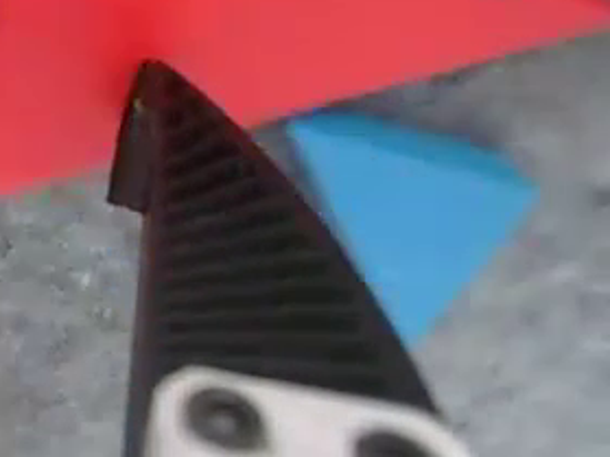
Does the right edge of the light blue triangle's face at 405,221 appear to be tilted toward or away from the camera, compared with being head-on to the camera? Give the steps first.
Normal (right, down, forward): [0.19, 0.73, -0.65]
Result: Away from the camera.
